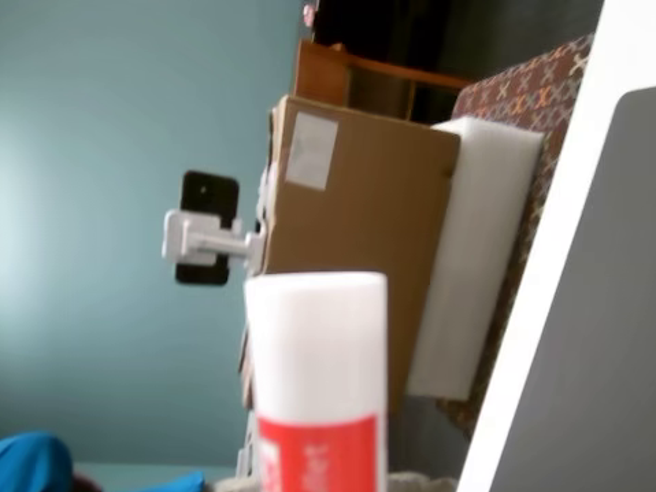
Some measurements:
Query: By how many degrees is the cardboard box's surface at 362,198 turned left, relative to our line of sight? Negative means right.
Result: -18
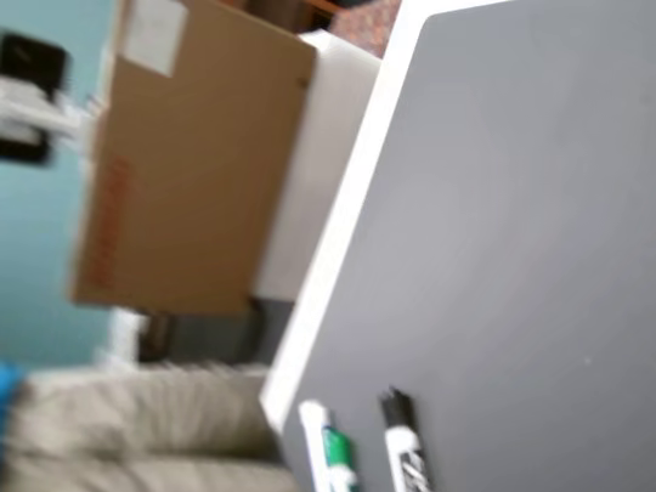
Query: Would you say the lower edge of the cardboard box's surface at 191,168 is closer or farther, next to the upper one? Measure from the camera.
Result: farther
